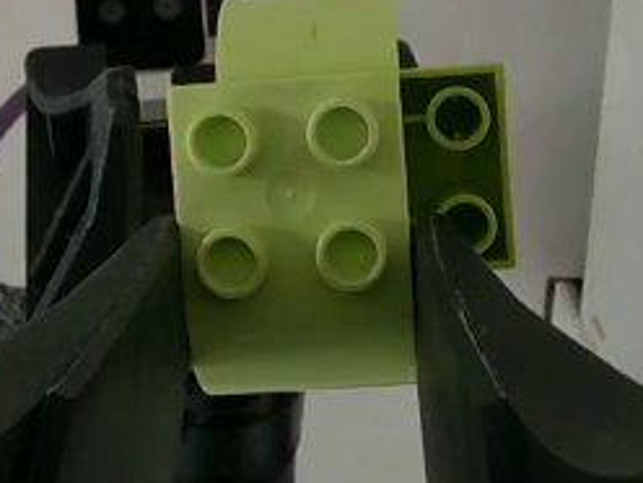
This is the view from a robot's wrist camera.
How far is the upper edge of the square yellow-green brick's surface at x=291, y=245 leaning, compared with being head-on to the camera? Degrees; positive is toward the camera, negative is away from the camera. 7
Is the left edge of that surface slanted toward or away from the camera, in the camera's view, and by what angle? 5° away
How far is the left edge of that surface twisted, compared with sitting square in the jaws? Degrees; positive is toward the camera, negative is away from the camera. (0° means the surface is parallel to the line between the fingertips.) -2
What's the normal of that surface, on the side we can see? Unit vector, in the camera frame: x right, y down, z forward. x=-0.06, y=0.11, z=-0.99
